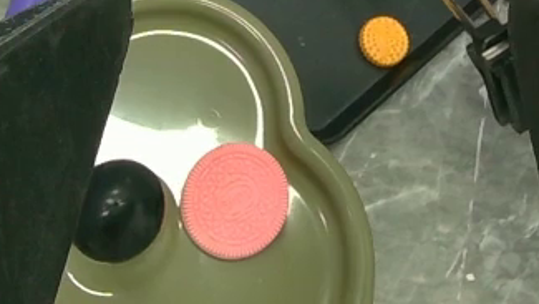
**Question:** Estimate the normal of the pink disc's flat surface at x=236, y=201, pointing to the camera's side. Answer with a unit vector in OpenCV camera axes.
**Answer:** (0.12, -0.14, -0.98)

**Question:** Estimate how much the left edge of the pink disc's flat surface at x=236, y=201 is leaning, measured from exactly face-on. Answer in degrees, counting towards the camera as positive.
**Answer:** 4

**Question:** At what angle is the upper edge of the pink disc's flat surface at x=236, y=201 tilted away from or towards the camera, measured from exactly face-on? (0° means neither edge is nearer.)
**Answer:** 4° away

